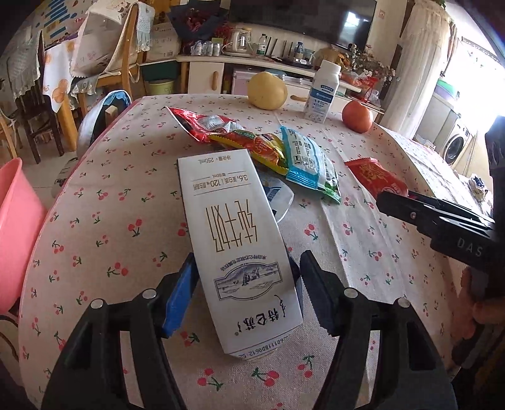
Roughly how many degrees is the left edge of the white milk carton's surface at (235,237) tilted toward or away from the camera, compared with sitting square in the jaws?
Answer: 7° toward
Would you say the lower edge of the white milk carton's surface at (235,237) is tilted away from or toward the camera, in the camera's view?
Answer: Toward
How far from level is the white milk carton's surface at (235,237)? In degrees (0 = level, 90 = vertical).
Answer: 16°
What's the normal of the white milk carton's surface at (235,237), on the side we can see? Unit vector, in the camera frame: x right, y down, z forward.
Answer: x=0.16, y=-0.43, z=-0.89
